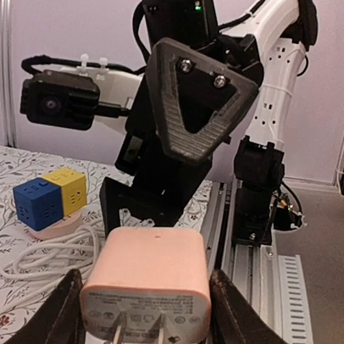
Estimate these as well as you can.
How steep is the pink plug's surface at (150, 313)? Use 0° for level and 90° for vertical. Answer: 77°.
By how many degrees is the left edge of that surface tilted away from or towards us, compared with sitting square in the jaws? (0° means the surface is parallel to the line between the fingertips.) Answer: 5° away.
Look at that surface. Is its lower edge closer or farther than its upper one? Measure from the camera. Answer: Farther.
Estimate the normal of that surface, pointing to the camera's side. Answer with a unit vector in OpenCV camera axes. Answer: x=0.00, y=0.18, z=-0.98
